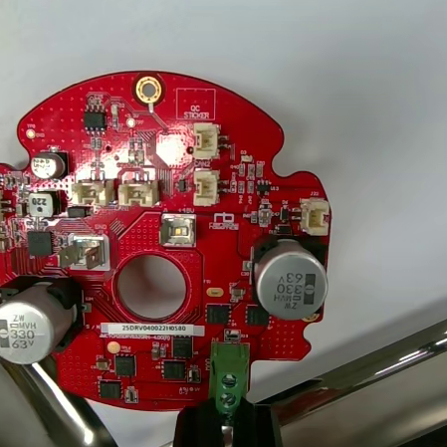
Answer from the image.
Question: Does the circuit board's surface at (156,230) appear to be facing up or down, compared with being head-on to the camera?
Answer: Down.

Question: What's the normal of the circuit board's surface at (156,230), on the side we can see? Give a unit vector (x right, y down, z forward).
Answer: (0.08, 0.29, -0.95)

